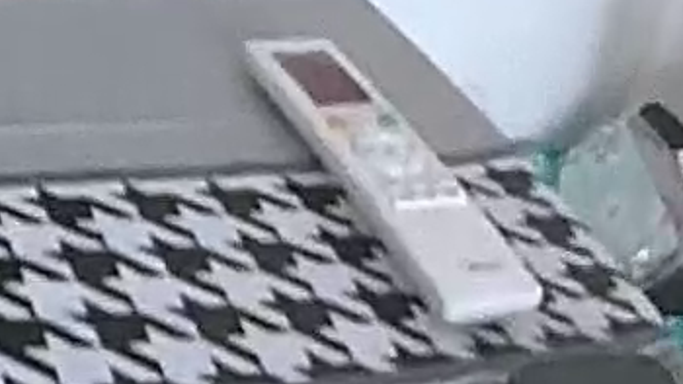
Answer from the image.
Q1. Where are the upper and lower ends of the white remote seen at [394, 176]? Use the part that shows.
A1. [264, 28] and [514, 331]

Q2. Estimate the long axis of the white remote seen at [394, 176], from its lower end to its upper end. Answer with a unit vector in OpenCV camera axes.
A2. [-0.47, -0.56, 0.69]

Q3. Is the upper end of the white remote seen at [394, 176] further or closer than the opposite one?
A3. further

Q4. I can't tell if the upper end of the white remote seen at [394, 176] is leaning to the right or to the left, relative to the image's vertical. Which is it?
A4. left

